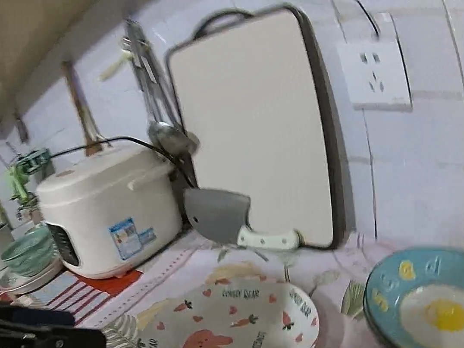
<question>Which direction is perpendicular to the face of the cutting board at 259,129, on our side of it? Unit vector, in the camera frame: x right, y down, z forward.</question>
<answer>[-0.62, 0.20, -0.76]</answer>
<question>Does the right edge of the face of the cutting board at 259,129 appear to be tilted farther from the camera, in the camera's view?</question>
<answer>No.</answer>
